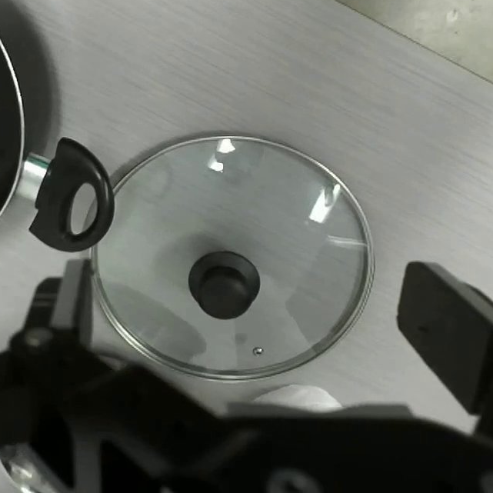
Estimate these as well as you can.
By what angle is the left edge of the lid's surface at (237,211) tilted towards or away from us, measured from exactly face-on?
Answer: Away from us by 1 deg.
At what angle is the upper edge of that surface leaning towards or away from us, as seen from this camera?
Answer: Towards us by 24 deg.
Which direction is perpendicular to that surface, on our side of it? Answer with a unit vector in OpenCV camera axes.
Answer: (0.00, 0.46, -0.89)
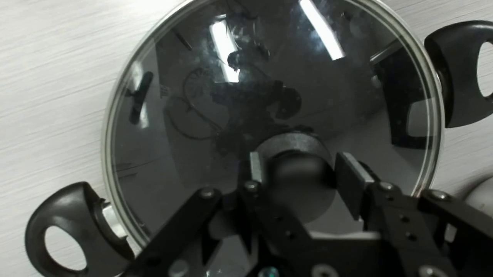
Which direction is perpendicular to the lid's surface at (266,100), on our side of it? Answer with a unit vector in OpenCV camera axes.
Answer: (0.08, 0.20, -0.98)
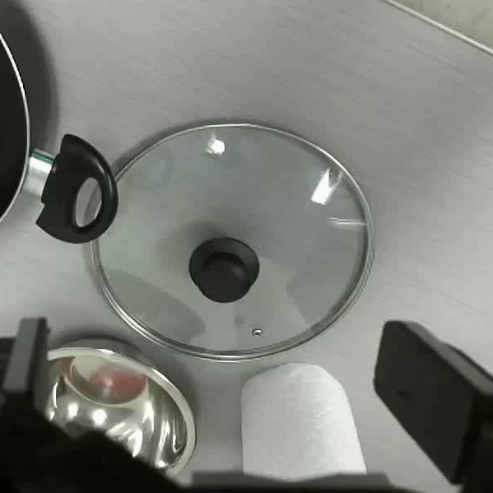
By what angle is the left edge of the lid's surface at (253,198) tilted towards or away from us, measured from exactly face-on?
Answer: Towards us by 1 deg.
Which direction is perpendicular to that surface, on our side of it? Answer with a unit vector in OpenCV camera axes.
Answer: (0.01, 0.49, -0.87)
